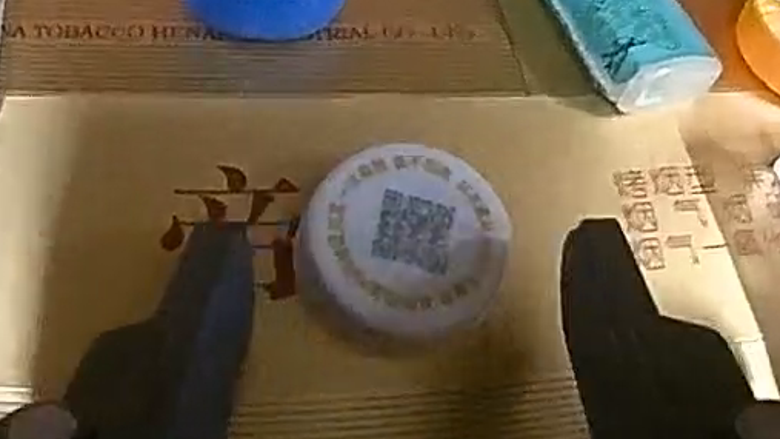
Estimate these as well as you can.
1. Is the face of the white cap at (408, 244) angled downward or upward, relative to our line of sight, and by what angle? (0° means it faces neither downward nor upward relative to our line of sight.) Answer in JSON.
{"direction": "up", "degrees": 21}
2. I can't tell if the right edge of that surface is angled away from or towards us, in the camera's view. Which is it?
away
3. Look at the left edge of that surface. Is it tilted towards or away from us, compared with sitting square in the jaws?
towards
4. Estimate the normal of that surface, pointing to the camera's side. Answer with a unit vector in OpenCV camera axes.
(0.18, -0.38, -0.91)
